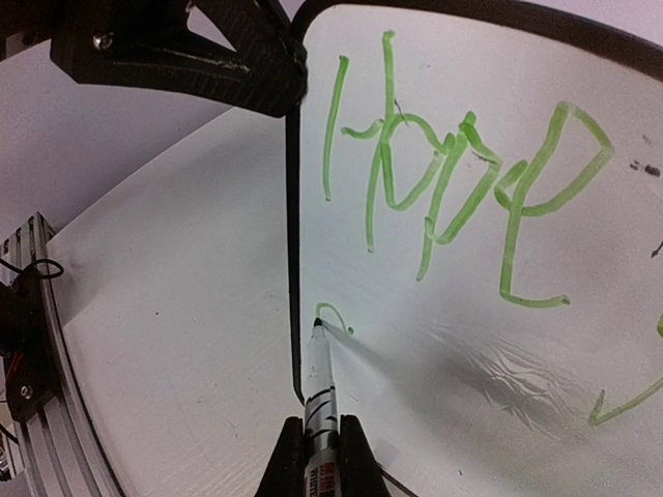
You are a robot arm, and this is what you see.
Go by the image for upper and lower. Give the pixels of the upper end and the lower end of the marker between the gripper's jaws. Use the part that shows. (x=320, y=318) and (x=322, y=496)
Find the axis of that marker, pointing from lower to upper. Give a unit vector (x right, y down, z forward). [-0.03, -0.41, 0.91]
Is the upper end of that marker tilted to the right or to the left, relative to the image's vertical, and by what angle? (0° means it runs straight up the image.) 1 degree to the left
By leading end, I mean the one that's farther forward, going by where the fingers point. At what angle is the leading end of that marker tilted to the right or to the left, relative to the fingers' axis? 1 degree to the left
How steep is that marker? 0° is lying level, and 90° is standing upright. 26 degrees
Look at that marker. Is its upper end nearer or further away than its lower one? Further away
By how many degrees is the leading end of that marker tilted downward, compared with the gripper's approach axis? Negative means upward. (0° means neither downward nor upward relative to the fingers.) 2
